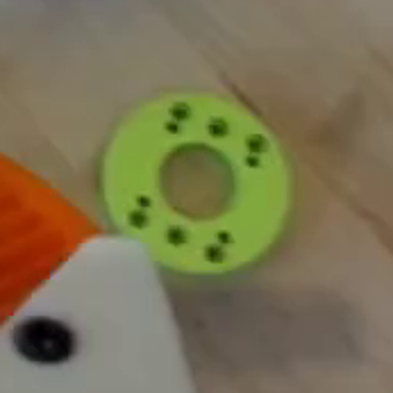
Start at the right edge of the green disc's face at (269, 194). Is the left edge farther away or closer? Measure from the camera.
closer
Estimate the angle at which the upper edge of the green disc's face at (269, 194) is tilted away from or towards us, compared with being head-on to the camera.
away by 6°
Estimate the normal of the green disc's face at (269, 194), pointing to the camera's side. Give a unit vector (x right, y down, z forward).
(0.19, -0.09, -0.98)
